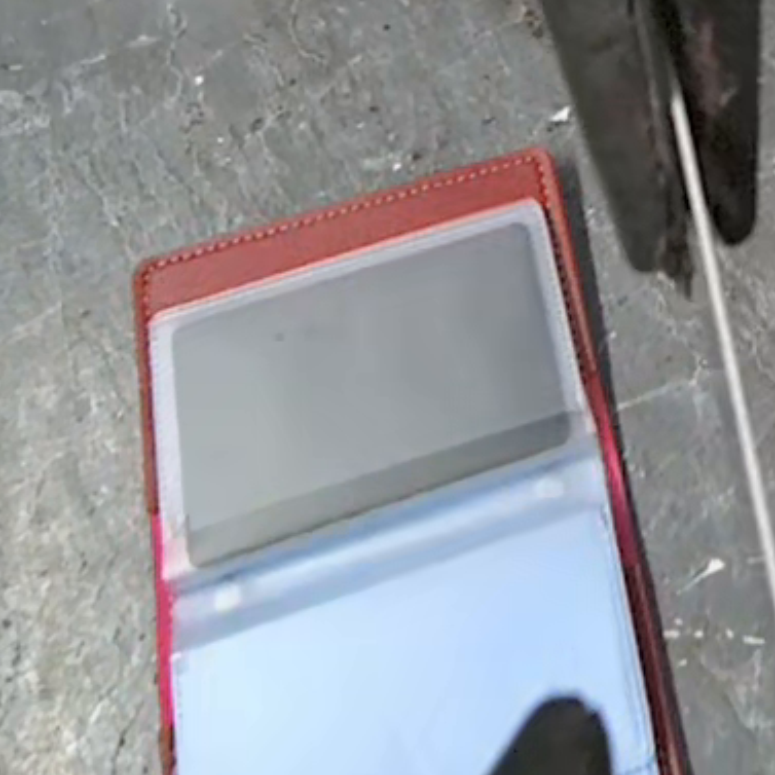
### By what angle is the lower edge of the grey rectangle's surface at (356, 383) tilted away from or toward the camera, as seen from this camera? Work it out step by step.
Normal (right, down, forward): (-0.26, -0.27, -0.93)
Result: 17 deg toward.

